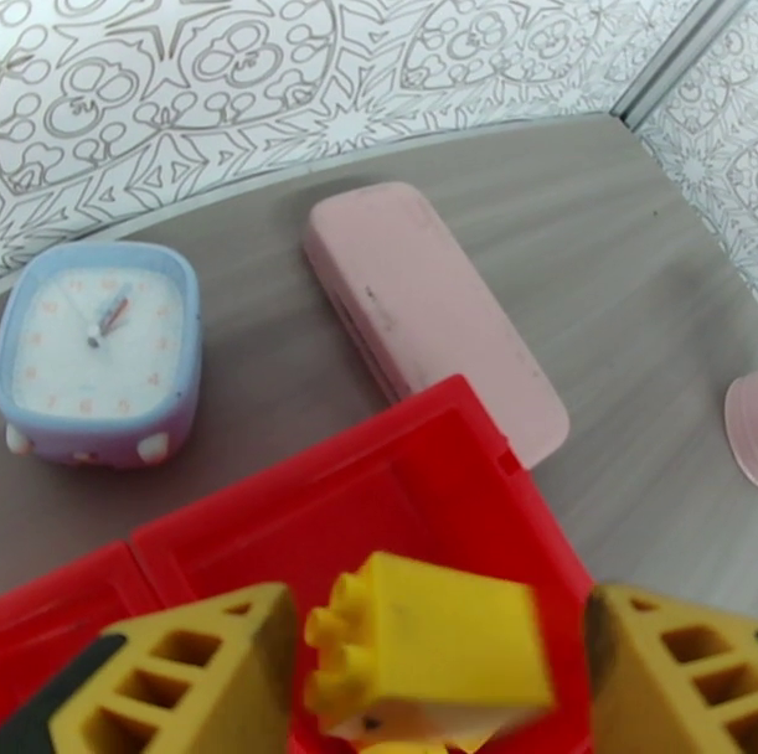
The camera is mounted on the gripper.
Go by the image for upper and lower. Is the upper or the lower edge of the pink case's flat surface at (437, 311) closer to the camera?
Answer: The lower edge.
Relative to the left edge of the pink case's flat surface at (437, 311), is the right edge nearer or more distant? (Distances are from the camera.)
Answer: More distant.
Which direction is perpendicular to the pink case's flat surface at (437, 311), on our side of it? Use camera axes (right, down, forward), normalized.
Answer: [0.27, -0.36, -0.89]
